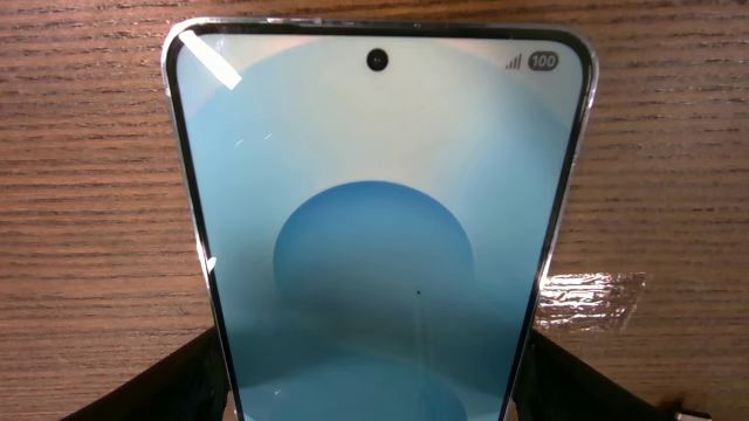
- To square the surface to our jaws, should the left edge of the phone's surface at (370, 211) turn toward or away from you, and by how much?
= 0°
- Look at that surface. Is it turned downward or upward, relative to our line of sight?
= Down
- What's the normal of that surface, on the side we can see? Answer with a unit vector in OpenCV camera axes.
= [0.00, 0.40, -0.92]
